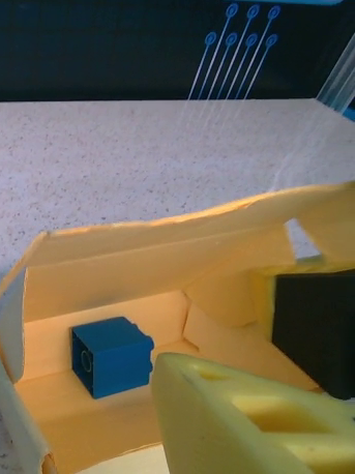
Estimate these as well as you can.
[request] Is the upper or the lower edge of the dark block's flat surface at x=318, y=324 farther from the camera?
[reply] lower
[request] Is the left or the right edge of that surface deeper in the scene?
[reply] left
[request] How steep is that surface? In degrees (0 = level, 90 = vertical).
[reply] 89°
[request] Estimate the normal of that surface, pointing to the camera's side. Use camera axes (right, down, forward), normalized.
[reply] (-0.77, 0.19, -0.61)
